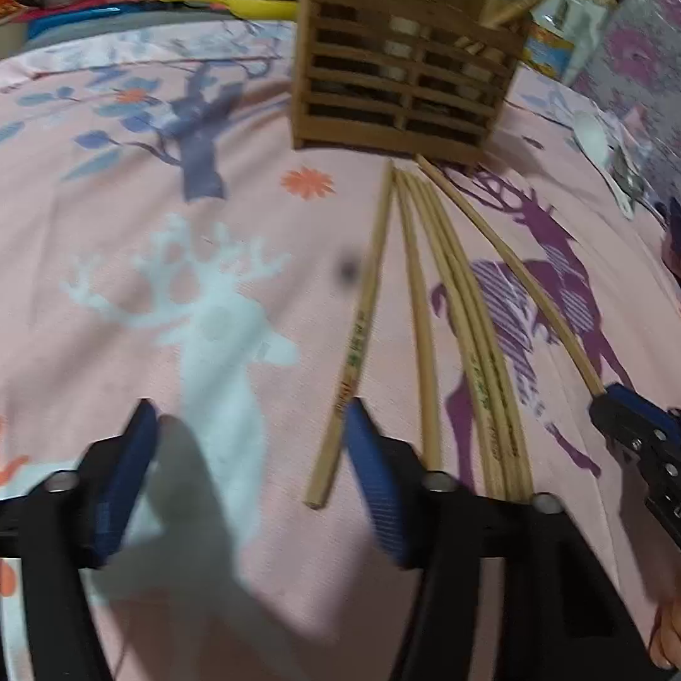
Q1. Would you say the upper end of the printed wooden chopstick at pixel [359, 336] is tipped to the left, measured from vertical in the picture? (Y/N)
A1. N

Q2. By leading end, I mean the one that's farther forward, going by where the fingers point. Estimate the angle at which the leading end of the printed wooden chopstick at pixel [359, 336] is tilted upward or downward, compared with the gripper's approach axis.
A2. 40° up

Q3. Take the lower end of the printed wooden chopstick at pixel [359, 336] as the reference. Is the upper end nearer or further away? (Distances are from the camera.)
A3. further away

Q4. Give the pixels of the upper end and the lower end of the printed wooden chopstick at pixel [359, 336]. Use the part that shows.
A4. [390, 160] and [312, 508]

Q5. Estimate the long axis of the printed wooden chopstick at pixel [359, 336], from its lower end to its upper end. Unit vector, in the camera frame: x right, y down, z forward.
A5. (0.21, -0.82, 0.54)

